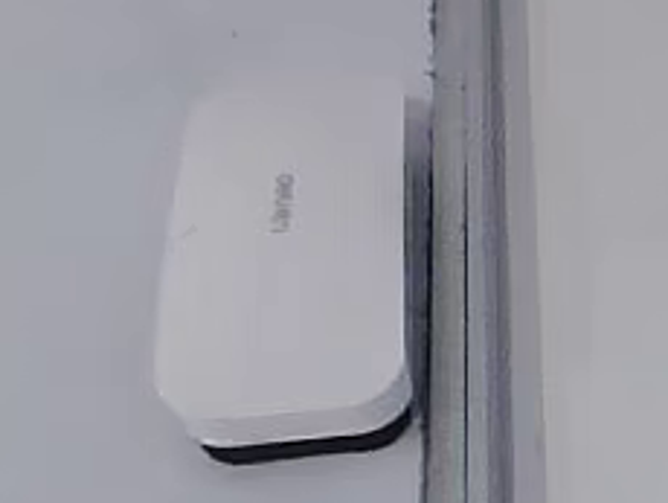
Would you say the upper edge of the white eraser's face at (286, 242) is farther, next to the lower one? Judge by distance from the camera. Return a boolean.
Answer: true
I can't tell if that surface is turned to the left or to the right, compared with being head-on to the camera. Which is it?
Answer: left
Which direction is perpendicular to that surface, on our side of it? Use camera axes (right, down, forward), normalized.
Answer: (-0.23, -0.73, -0.65)
